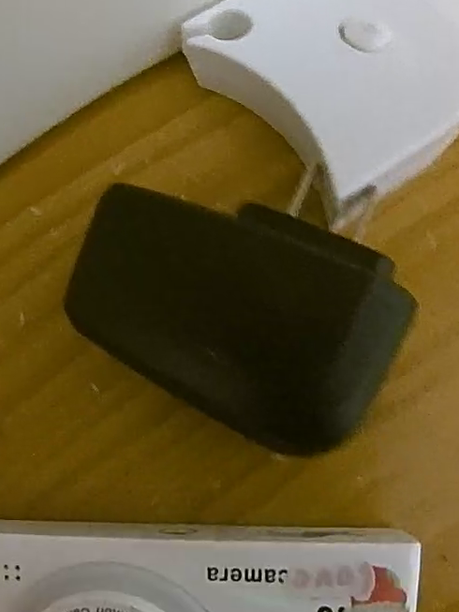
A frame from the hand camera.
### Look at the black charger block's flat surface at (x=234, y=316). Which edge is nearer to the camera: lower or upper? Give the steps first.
Normal (right, down, forward): x=-0.15, y=-0.19, z=-0.97
Result: lower

